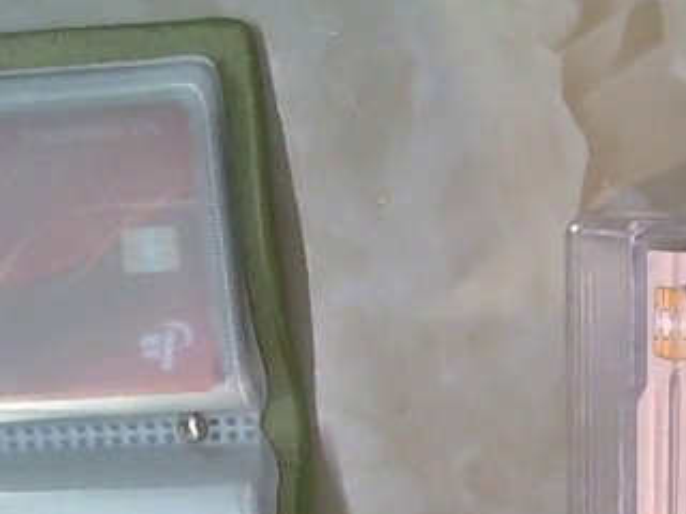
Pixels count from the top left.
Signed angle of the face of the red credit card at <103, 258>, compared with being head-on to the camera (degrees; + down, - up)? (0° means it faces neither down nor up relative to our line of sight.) 0
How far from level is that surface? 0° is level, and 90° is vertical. 3°.
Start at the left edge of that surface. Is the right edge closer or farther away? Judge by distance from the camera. Closer.
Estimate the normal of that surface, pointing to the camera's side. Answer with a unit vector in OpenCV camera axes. [-0.41, -0.01, -0.91]
